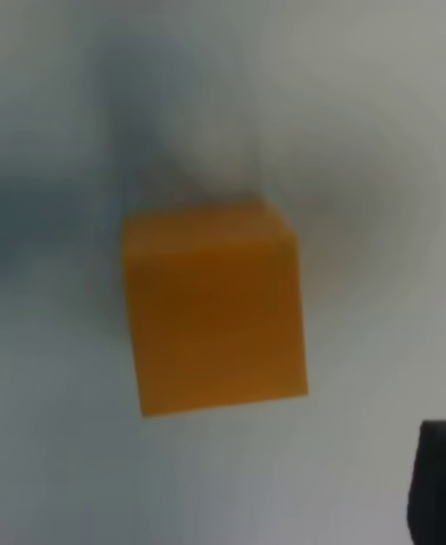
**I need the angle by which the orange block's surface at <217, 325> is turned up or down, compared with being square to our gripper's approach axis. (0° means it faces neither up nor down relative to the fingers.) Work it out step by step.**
Normal (right, down, forward): (0.11, 0.28, -0.95)
Fingers: (-0.09, -0.39, 0.92)
Result: up by 6 degrees

